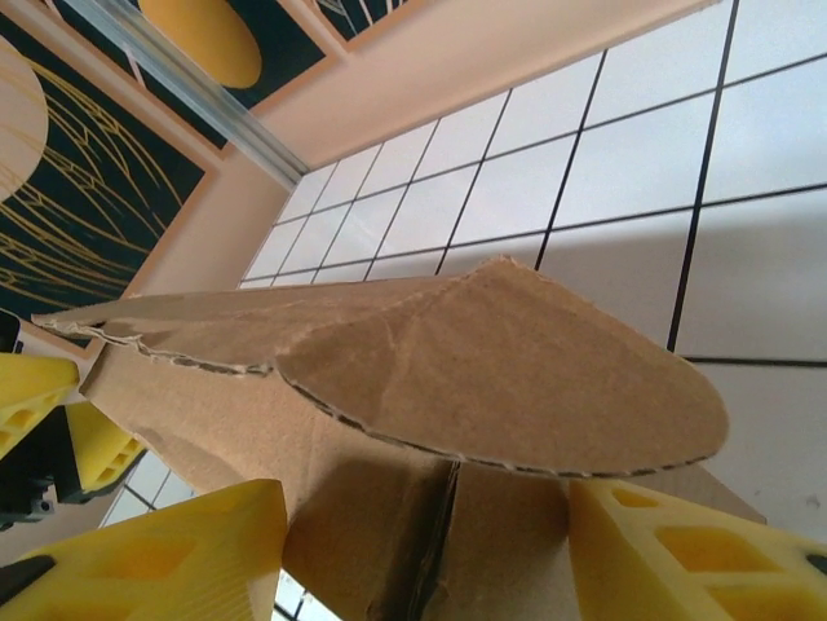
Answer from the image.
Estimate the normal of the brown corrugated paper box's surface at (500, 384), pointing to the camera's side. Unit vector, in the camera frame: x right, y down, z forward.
(0.02, -0.70, -0.71)
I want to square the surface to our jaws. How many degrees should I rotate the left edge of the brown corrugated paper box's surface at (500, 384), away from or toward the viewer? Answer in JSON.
{"turn": "away", "degrees": 3}
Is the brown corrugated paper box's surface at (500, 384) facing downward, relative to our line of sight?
no
